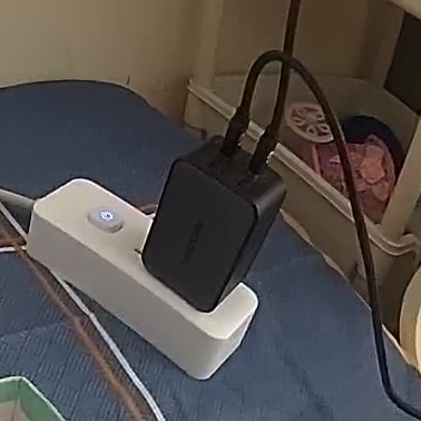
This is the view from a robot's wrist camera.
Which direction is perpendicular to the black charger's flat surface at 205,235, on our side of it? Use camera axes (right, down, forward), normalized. [-0.38, 0.39, -0.84]
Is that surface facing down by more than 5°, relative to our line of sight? yes
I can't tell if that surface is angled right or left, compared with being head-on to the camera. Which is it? left
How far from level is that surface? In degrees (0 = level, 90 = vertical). 90°
